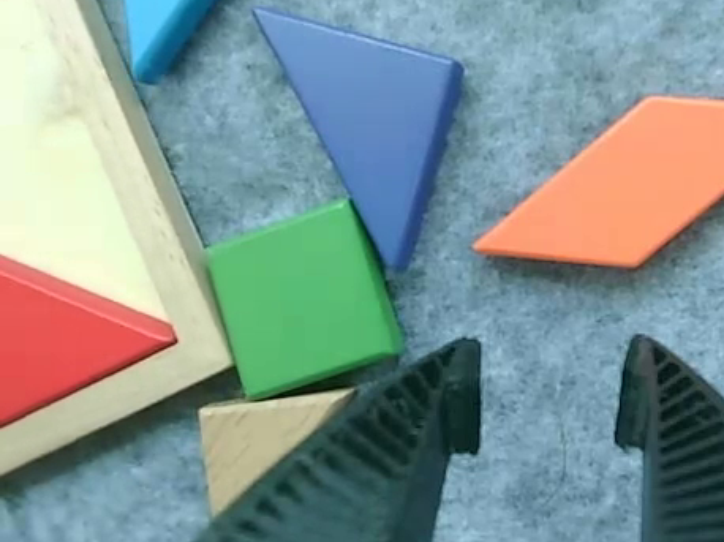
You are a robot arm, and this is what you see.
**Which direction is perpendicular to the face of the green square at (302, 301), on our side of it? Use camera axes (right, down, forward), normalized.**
(-0.35, 0.02, -0.94)

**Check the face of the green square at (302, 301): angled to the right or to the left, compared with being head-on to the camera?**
Left.

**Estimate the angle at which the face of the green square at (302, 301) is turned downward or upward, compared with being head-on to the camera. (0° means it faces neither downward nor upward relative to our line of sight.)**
Down by 4 deg.

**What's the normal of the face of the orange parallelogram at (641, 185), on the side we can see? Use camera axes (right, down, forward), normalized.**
(-0.34, 0.05, -0.94)

